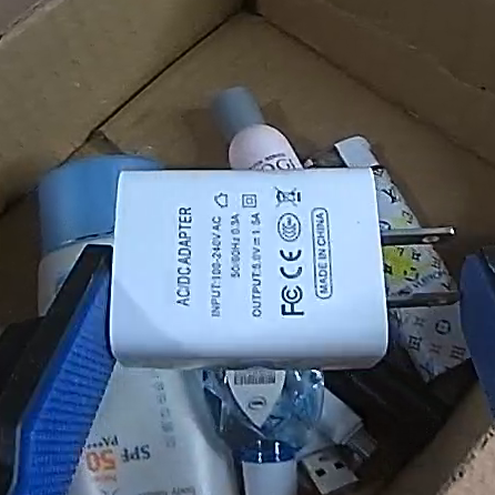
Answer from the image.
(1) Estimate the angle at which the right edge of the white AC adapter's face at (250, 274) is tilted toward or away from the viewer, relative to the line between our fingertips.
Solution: 2° away from the viewer
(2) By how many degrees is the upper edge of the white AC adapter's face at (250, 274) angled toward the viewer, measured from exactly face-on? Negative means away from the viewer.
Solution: -17
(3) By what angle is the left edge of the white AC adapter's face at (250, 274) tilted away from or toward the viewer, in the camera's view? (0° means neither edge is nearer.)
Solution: 1° away from the viewer
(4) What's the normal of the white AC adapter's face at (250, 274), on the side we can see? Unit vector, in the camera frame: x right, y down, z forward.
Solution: x=-0.02, y=-0.32, z=-0.95
